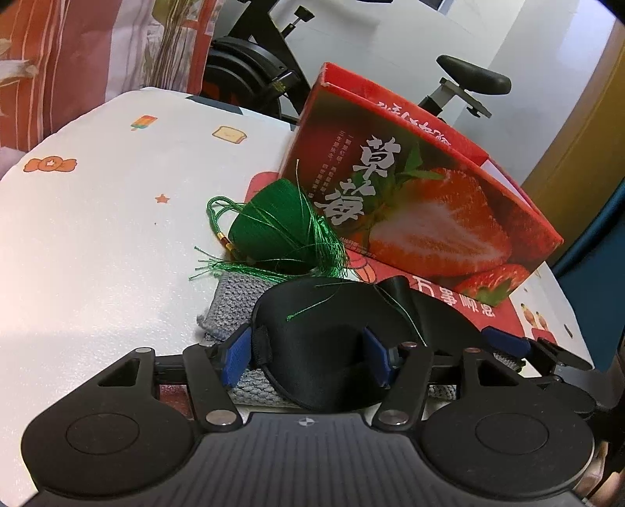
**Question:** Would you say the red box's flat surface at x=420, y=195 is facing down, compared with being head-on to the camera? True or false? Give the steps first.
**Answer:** Normal (right, down, forward): x=-0.07, y=0.66, z=-0.75
Result: true

